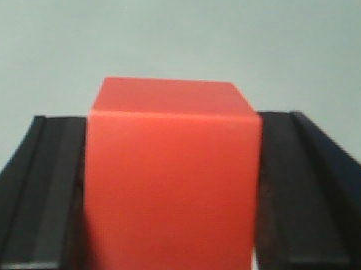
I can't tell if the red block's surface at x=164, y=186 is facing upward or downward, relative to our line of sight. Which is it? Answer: Downward.
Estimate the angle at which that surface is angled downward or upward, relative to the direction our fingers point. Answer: Upward by 14 degrees.
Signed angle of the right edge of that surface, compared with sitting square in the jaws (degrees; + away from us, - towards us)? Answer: 6
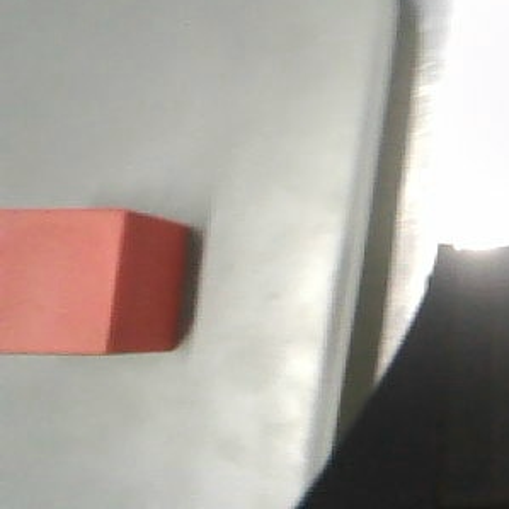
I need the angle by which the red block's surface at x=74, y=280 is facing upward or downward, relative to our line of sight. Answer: Upward by 3 degrees.
